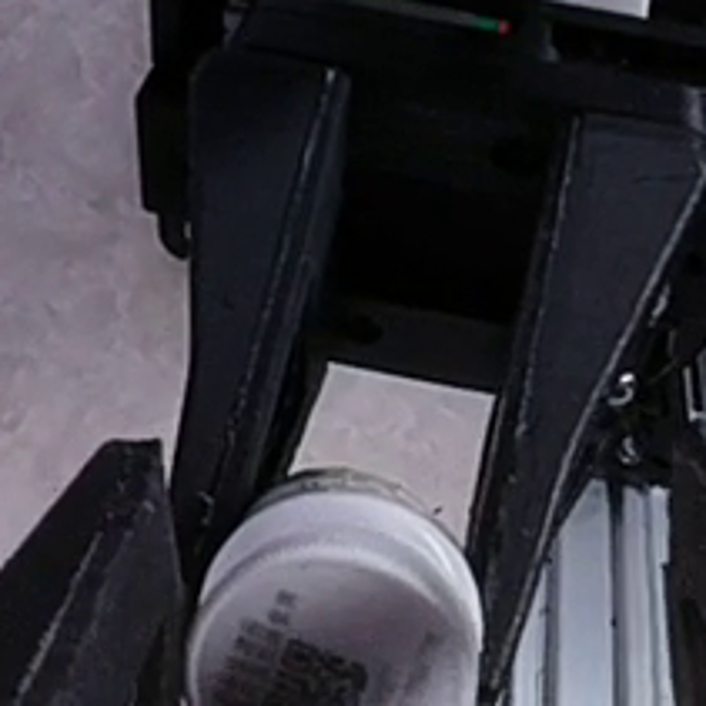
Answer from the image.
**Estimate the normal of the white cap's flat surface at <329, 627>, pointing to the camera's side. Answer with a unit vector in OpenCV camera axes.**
[-0.04, 0.13, -0.99]

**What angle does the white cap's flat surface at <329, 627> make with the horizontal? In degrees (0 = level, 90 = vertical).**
50 deg.

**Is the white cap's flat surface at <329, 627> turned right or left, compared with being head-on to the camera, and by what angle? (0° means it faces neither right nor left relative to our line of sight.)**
4 deg left.

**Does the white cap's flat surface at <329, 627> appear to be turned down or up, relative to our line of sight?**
Down.

